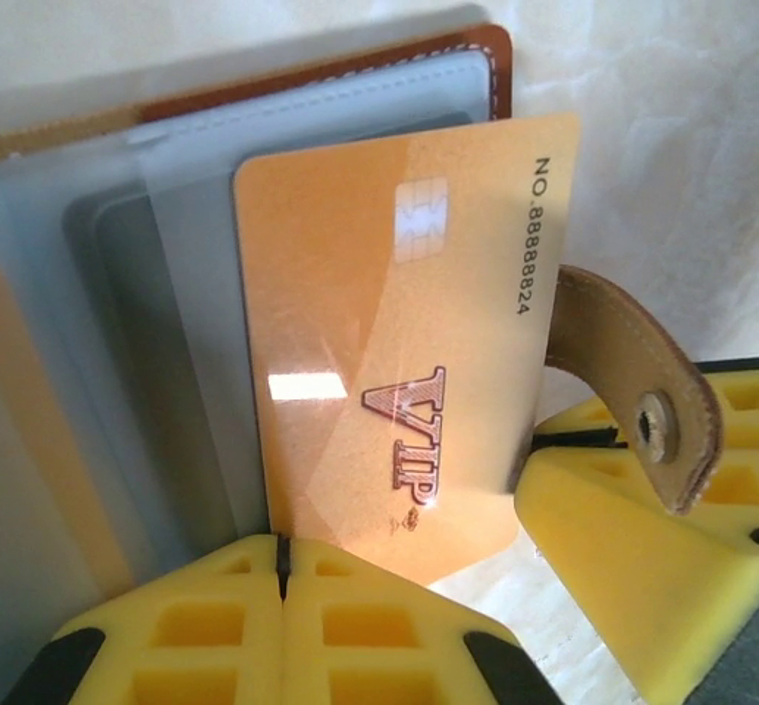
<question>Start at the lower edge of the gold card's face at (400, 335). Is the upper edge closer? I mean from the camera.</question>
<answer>yes</answer>
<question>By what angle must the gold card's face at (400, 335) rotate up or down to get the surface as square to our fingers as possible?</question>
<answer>turn it 1° down</answer>
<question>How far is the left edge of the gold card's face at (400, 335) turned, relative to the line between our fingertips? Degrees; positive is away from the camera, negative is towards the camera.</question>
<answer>-24</answer>
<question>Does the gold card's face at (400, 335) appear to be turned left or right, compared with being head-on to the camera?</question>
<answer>right</answer>
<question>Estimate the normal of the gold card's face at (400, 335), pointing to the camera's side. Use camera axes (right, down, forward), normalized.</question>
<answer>(0.54, 0.38, -0.75)</answer>
